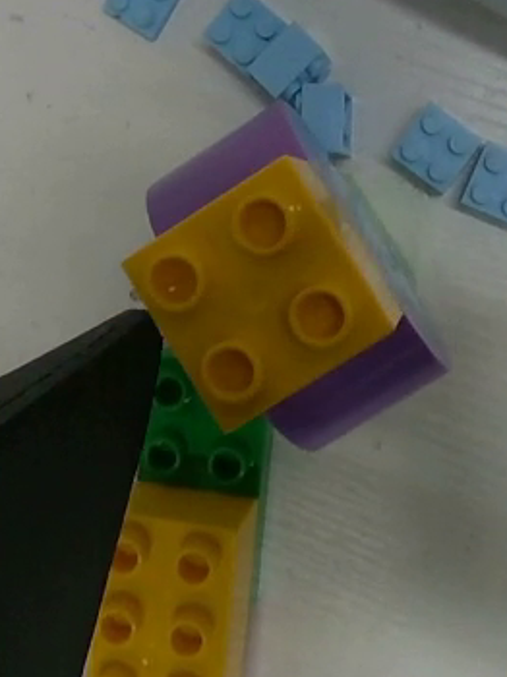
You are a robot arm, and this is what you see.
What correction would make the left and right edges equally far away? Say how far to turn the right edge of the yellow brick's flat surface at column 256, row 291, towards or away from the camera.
turn it 12 deg away from the camera

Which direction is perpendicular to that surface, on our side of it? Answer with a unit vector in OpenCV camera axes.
(-0.21, 0.16, -0.97)

